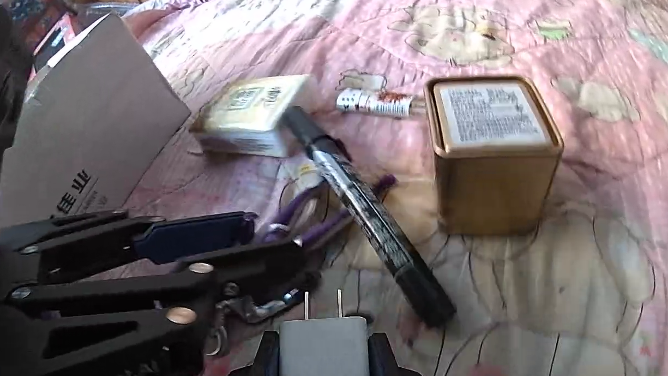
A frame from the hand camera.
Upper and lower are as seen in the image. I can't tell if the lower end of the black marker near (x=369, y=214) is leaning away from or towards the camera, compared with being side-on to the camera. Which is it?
Towards
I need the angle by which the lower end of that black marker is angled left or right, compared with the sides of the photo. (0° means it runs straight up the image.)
36° right
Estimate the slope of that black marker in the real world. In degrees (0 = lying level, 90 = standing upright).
6°
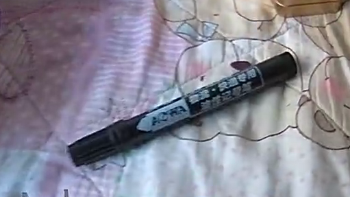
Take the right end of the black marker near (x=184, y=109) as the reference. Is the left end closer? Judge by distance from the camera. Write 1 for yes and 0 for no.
1
